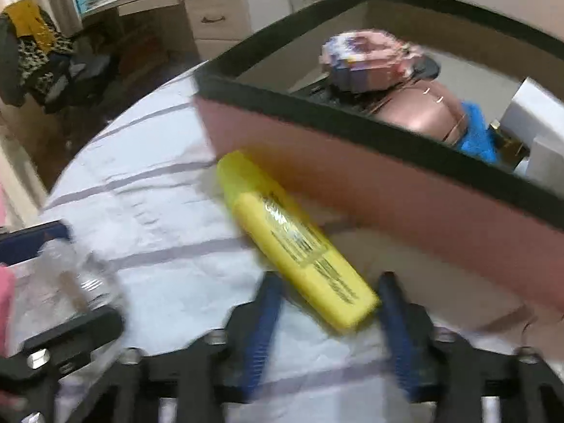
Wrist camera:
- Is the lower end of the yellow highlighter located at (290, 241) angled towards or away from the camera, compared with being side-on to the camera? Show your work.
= Ends: lower (361, 320); upper (222, 158)
Axis, upper to lower (right, down, forward): x=0.59, y=0.67, z=-0.46
Result: Towards.
